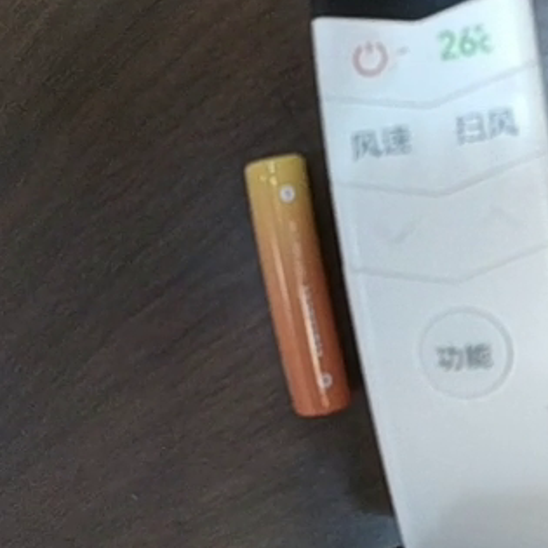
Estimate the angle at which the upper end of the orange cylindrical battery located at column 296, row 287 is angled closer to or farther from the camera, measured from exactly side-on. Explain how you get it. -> Ends: upper column 275, row 156; lower column 324, row 416
Axis, lower to upper (right, down, forward): (-0.19, -0.98, -0.09)
Result: 7° closer
